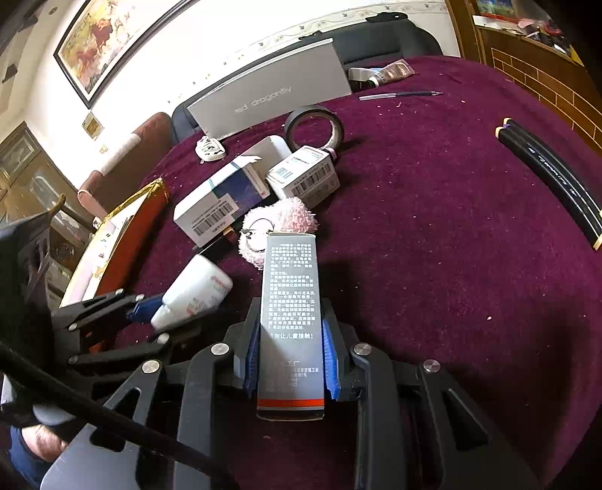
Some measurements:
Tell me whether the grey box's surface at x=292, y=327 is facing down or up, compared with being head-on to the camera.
up

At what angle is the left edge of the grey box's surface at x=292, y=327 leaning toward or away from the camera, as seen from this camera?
toward the camera by 1°

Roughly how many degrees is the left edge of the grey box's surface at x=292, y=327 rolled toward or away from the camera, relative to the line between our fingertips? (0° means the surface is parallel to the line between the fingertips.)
0°

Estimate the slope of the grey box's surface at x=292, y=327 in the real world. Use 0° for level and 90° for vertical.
24°

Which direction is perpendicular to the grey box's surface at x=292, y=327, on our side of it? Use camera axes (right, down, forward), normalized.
x=0.04, y=-0.61, z=-0.79

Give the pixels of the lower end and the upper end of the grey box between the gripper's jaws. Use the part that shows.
x=288, y=420 and x=291, y=232

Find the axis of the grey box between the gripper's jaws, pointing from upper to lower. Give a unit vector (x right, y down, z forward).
x=0.01, y=0.79, z=-0.61

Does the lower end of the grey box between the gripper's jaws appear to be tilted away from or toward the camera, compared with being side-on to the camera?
toward the camera

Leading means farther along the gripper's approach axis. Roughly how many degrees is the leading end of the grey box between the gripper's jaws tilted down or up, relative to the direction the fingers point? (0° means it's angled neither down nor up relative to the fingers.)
up by 38°

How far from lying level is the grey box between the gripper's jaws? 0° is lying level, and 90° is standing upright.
1°

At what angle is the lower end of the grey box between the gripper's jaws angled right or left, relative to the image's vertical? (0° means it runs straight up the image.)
left by 1°

